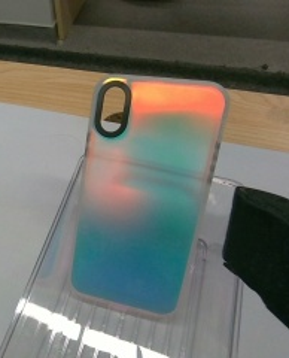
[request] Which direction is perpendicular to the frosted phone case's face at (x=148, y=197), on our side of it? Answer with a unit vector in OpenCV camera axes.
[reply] [-0.02, 0.21, -0.98]
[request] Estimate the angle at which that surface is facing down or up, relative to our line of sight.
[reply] 15 deg down
